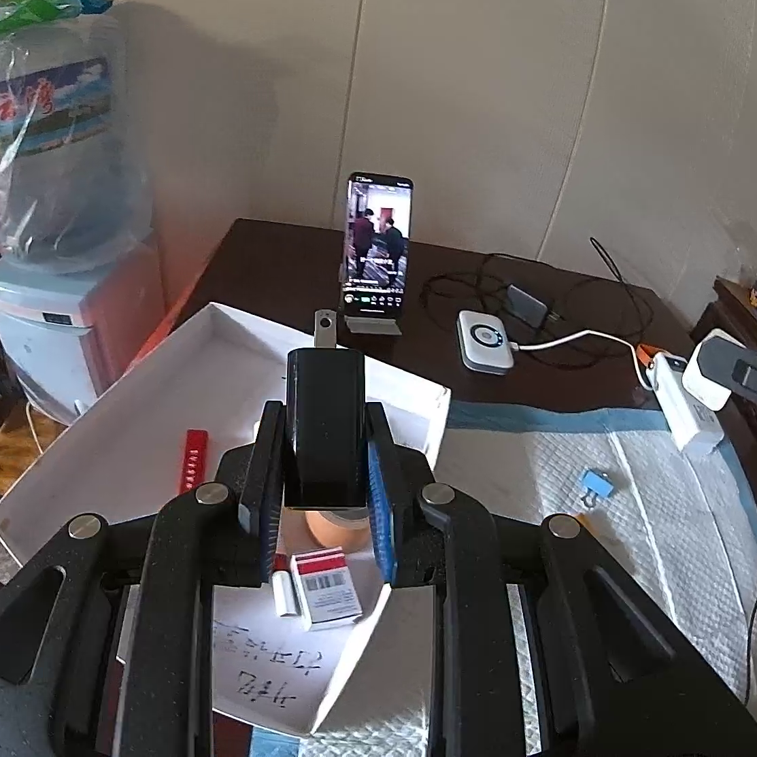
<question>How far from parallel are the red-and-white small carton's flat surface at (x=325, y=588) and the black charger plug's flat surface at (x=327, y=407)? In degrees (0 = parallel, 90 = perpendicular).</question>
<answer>28°.</answer>
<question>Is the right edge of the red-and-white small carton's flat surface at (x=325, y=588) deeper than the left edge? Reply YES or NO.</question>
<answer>YES</answer>
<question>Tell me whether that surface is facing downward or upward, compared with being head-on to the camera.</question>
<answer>Upward.</answer>
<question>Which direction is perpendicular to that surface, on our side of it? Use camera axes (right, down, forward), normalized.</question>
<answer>[0.22, -0.69, -0.69]</answer>
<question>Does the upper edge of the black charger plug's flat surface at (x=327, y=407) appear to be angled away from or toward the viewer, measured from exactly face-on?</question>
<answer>Away from the viewer.</answer>
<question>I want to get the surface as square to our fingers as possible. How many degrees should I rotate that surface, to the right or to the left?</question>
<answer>Turn it to the left by 7°.</answer>
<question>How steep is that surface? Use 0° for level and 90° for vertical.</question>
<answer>29°.</answer>
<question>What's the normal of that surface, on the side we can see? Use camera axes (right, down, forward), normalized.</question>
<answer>[0.23, -0.27, -0.93]</answer>
